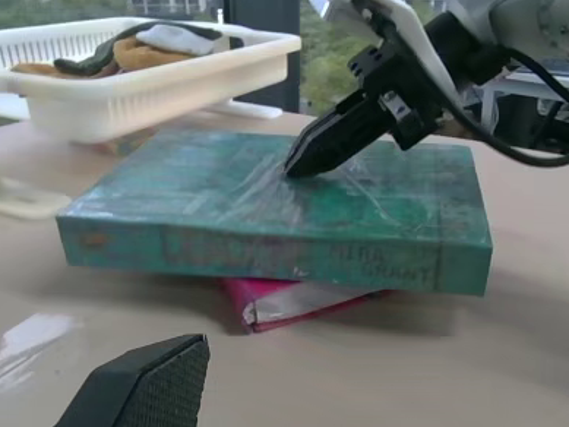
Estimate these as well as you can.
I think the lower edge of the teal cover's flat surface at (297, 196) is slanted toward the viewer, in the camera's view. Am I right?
Yep.
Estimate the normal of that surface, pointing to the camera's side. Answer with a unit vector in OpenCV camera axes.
(-0.03, -0.91, -0.41)
